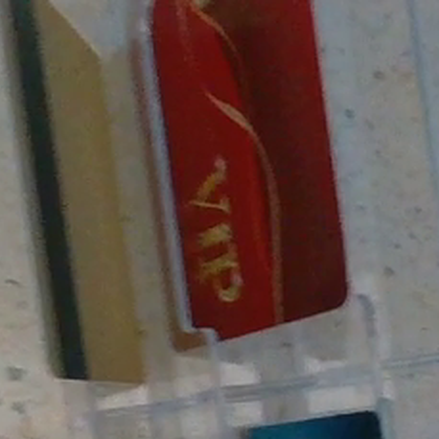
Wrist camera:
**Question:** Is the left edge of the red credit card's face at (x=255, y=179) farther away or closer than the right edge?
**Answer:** farther away

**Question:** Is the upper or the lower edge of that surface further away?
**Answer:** upper

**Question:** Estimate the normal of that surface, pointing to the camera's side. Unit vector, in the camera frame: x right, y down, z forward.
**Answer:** x=-0.70, y=-0.08, z=-0.71

